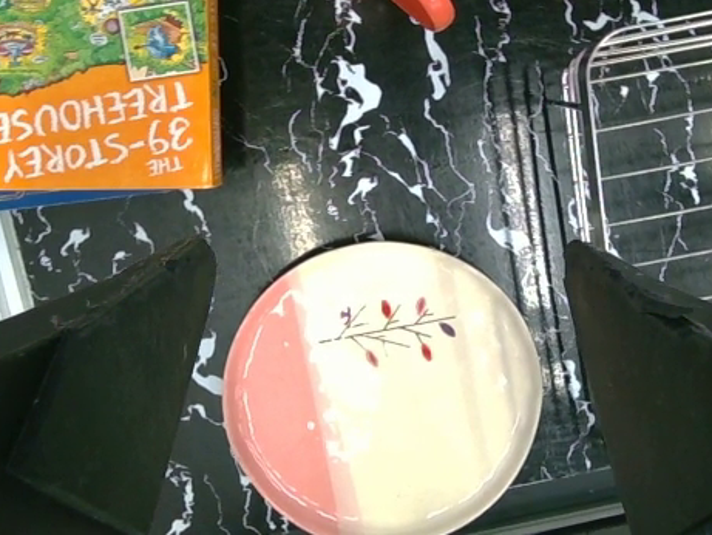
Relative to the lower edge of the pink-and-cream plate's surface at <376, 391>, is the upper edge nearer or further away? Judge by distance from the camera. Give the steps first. Normal (right, down, forward): [-0.02, 0.25, -0.97]
Result: Nearer
